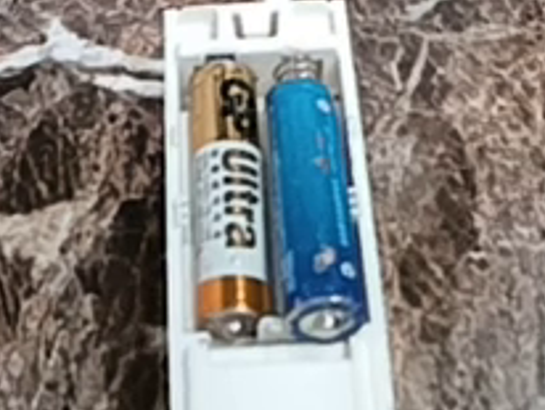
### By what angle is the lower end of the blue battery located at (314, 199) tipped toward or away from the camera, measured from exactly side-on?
toward by 41°

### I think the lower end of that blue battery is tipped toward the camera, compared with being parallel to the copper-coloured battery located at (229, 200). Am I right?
yes

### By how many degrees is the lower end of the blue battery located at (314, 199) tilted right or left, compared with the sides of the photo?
right by 7°

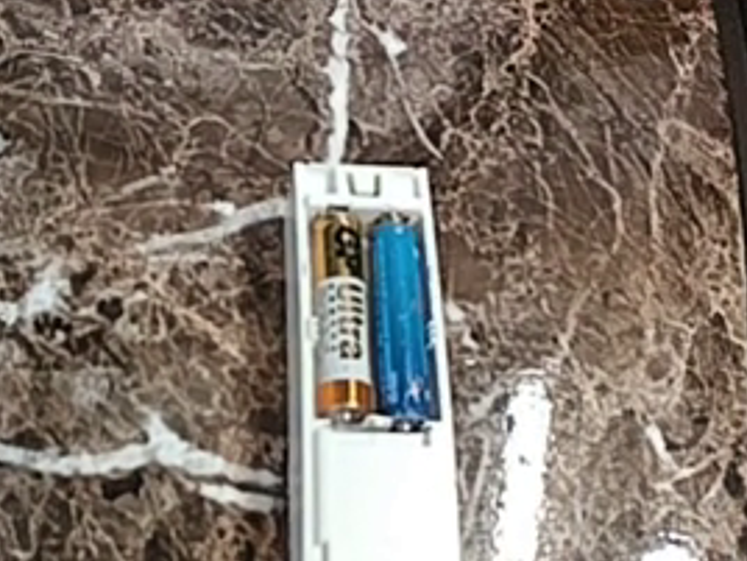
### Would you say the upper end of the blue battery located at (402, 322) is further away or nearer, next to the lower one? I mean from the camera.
further away

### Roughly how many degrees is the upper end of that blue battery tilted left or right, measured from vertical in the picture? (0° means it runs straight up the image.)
left by 4°

